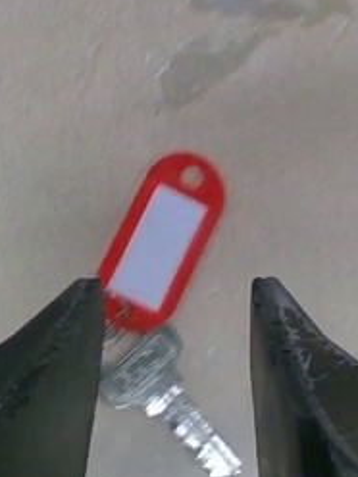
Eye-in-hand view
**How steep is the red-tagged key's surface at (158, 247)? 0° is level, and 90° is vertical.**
1 degree

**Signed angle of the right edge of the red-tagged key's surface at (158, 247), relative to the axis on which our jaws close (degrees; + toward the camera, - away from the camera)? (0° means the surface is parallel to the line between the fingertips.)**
-17

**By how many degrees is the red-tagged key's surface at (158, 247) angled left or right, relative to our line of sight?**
right by 13 degrees

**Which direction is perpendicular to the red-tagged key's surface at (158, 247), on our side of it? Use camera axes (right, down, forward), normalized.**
[0.25, -0.02, -0.97]

